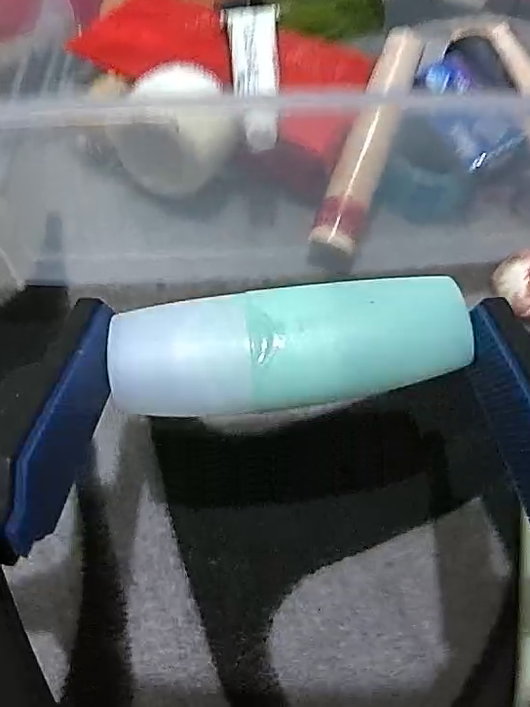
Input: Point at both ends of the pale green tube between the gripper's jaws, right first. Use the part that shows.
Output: x=469, y=318 and x=108, y=370
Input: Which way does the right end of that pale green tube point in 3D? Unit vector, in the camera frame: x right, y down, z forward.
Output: [0.99, -0.14, 0.10]
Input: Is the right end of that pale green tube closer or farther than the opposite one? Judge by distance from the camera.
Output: Farther
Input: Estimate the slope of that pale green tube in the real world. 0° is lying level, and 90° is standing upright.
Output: 3 deg
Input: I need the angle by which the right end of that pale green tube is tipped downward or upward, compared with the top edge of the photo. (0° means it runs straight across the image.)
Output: 8 deg up
